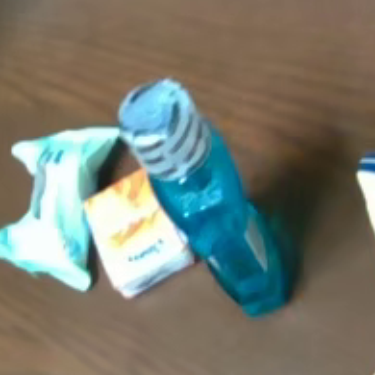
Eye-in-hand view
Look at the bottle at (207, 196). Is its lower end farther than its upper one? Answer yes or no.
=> Yes.
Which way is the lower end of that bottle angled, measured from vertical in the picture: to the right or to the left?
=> Right.
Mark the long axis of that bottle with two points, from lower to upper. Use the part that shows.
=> (275, 309) and (140, 86)
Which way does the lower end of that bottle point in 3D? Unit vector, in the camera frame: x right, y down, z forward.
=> [0.37, 0.59, 0.72]
